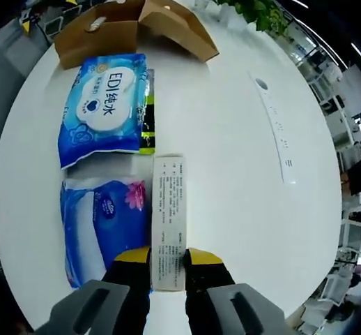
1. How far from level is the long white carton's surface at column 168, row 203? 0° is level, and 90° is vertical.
7 deg
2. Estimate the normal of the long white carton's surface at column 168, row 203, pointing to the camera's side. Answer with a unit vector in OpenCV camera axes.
[0.14, -0.25, -0.96]
